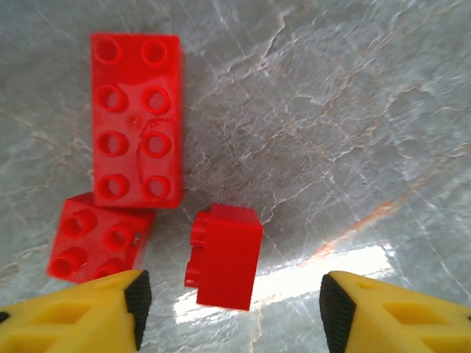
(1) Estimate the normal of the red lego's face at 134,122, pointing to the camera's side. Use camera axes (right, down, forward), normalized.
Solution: x=0.08, y=0.14, z=-0.99
